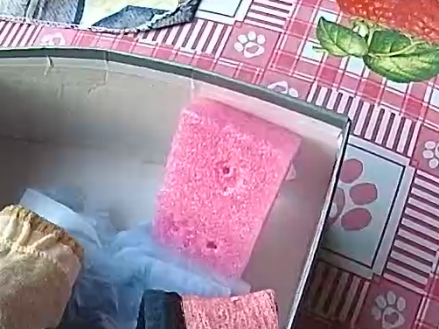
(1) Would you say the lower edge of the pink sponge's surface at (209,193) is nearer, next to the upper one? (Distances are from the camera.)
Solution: no
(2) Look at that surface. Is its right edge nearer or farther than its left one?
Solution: nearer
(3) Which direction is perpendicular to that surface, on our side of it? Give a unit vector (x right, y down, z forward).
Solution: [-0.36, 0.31, -0.88]
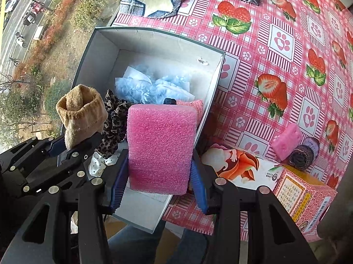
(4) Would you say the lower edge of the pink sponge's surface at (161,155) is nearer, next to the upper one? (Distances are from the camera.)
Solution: no
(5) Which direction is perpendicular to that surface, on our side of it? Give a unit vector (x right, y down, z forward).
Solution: [0.01, 0.26, -0.97]
